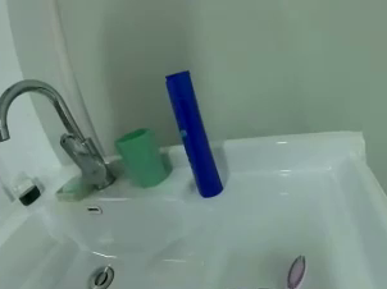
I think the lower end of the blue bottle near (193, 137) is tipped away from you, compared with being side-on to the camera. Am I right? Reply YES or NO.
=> YES
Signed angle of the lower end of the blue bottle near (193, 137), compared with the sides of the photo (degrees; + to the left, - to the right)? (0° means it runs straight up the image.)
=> -17
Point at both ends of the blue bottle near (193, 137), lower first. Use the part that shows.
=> (213, 196) and (174, 73)
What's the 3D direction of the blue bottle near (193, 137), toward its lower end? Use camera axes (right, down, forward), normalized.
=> x=0.29, y=0.90, z=0.32
